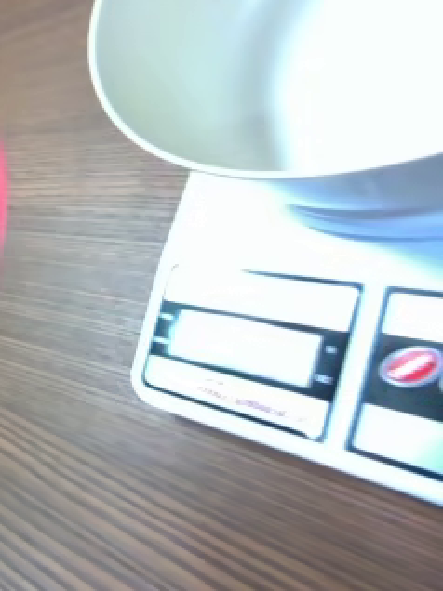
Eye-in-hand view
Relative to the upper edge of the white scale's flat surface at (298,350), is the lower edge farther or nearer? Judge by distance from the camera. Nearer
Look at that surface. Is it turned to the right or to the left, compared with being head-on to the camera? Left
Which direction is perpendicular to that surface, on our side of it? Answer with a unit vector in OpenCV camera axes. x=-0.43, y=-0.20, z=-0.88
